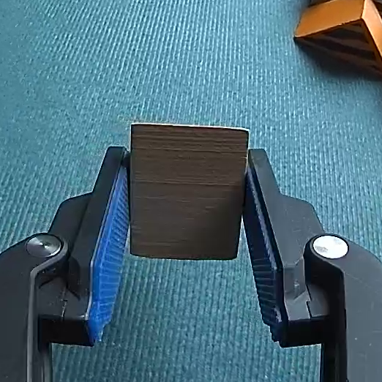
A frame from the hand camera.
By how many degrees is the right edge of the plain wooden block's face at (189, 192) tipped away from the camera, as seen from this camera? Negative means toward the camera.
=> -2
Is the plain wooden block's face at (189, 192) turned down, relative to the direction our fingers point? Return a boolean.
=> false
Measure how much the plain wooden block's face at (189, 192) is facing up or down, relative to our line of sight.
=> down by 24 degrees
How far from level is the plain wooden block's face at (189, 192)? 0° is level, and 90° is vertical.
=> 51 degrees
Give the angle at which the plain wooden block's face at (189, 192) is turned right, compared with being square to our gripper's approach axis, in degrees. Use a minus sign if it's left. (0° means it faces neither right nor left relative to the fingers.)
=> -4
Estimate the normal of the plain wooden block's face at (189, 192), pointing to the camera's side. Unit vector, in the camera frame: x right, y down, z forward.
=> x=-0.03, y=0.40, z=-0.92
